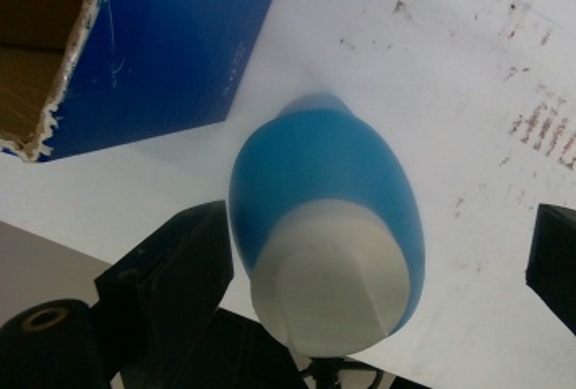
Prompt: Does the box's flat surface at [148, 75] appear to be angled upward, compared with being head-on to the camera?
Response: Nope.

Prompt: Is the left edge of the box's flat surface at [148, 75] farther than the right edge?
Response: Nope.

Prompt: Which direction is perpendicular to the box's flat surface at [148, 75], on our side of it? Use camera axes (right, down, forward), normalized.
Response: (0.90, 0.43, 0.02)

